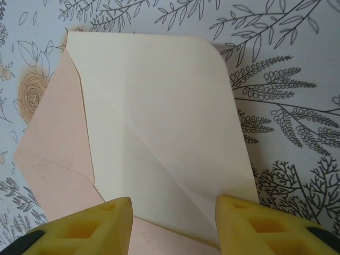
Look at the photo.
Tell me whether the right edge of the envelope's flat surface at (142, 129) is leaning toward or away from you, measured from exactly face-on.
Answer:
toward
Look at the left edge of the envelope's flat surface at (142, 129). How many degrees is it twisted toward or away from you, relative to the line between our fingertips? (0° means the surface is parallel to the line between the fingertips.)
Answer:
27 degrees away
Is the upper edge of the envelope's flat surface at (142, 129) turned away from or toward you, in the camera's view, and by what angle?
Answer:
11 degrees toward
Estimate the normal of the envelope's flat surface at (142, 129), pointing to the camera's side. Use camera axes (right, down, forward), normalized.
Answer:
[-0.46, 0.15, -0.88]
